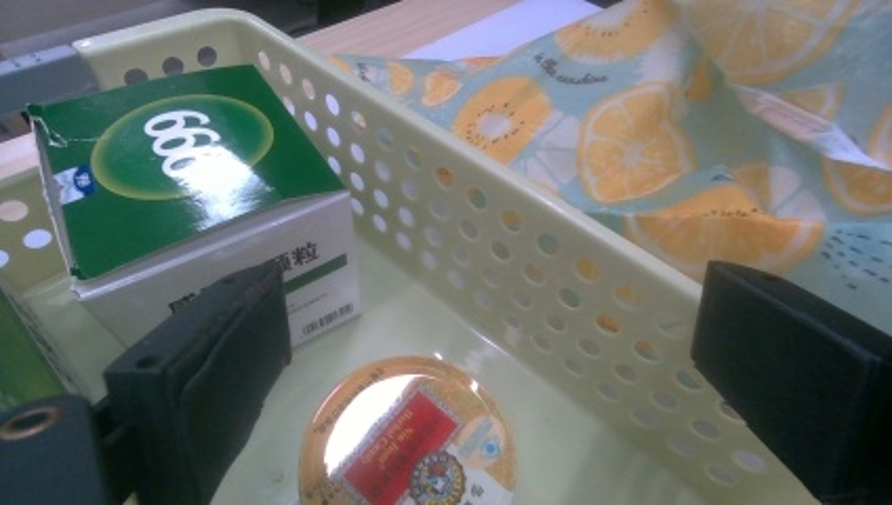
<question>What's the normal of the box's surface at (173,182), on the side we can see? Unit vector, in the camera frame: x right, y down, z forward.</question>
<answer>[0.11, -0.63, -0.77]</answer>
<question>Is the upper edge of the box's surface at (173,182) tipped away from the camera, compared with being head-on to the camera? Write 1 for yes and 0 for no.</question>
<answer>1</answer>
